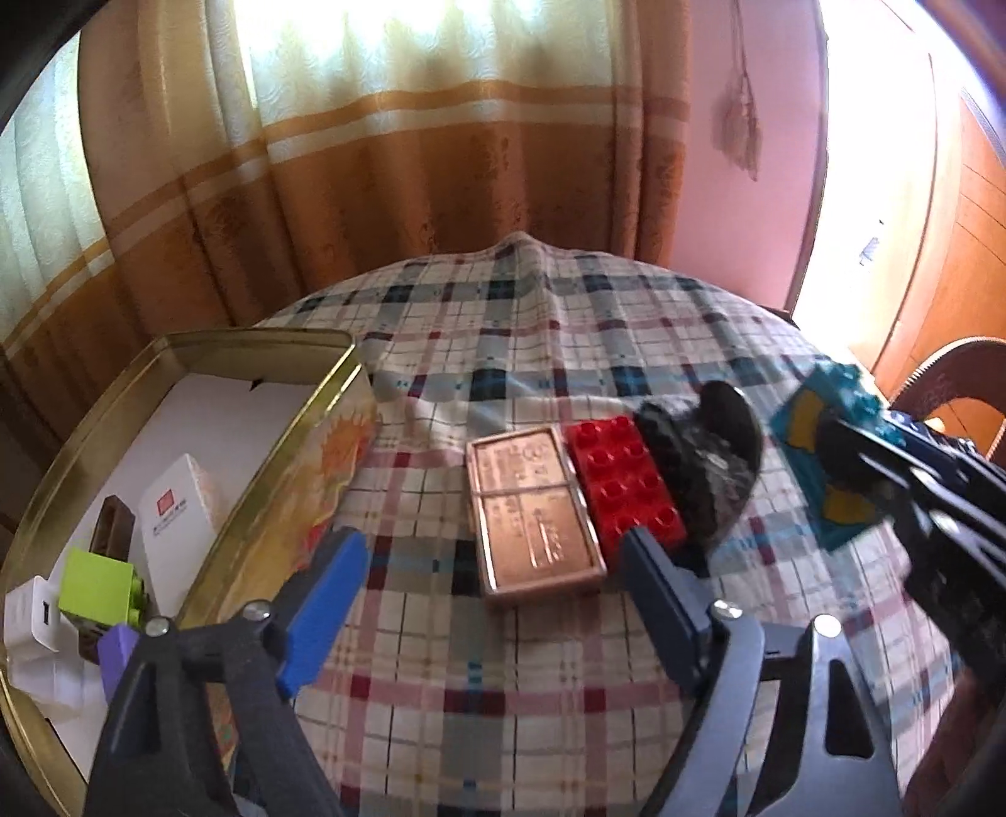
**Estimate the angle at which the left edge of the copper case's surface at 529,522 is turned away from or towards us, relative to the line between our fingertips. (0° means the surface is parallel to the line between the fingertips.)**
away by 8°

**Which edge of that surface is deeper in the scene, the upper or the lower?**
upper

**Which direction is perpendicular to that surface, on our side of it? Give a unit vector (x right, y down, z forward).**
x=-0.11, y=-0.72, z=-0.68

